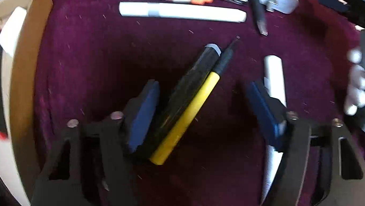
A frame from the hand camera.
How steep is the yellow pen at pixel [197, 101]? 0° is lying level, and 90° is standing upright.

3 deg

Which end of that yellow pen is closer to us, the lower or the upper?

The lower end

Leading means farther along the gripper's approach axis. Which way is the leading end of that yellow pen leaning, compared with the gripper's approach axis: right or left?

Right

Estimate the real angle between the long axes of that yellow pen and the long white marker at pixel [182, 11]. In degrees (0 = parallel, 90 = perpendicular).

54 deg

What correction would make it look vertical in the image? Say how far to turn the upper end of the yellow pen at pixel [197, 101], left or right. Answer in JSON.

{"turn": "left", "degrees": 34}

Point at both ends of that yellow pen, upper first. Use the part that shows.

[238, 36] and [153, 163]

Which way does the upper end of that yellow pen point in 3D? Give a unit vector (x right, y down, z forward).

x=0.56, y=-0.80, z=0.21

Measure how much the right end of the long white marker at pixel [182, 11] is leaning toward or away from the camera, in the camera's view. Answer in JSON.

{"direction": "away", "degrees": 4}

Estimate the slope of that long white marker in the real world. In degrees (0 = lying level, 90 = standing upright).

0 deg

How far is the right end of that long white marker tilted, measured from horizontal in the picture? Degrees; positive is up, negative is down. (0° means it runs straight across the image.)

-4

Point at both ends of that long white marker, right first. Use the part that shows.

[246, 17] and [118, 9]

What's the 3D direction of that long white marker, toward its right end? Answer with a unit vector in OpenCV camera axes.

x=1.00, y=-0.01, z=0.08

